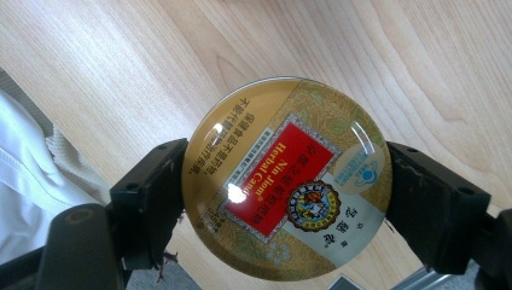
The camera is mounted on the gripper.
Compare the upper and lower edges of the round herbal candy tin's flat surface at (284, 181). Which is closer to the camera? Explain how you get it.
Normal (right, down, forward): [-0.02, 0.14, -0.99]
Result: the upper edge

